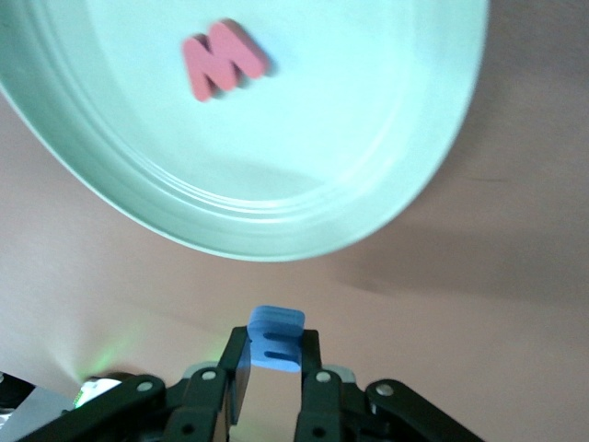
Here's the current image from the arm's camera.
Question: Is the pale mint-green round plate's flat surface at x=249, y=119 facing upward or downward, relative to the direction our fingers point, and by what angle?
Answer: 35 degrees downward

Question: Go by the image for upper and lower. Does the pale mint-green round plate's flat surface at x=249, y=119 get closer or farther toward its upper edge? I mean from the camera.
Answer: closer

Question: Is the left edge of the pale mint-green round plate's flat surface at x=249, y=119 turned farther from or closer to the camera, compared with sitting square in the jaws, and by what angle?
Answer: 17 degrees farther from the camera

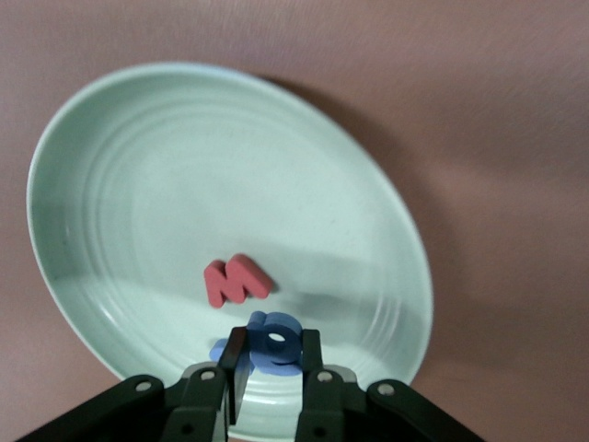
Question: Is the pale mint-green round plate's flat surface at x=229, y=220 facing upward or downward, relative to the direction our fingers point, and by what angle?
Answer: 20 degrees downward

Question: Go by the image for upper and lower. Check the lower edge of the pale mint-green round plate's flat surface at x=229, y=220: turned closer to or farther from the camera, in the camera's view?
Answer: farther from the camera

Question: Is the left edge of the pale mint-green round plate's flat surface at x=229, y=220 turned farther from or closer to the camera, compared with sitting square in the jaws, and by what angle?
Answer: 16 degrees farther from the camera

